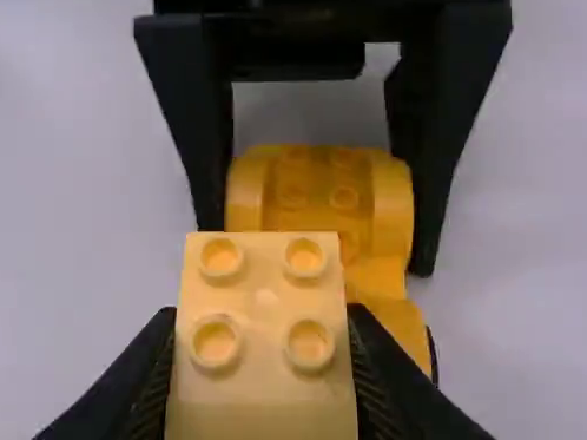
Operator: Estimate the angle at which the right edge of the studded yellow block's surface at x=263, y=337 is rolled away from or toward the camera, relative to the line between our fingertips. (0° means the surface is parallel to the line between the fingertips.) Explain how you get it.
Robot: Normal (right, down, forward): x=0.04, y=-0.48, z=-0.87
Line between the fingertips: x=1.00, y=-0.01, z=0.05
Result: 0°.
